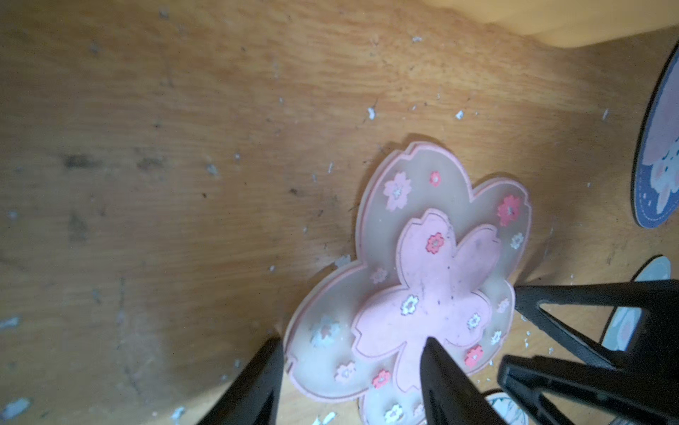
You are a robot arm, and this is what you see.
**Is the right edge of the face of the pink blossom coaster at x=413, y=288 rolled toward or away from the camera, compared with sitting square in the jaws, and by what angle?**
24° away

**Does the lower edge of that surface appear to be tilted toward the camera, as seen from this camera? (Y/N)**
N

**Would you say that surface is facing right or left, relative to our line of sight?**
right

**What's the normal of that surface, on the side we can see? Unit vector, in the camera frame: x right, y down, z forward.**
(0.39, 0.23, -0.89)

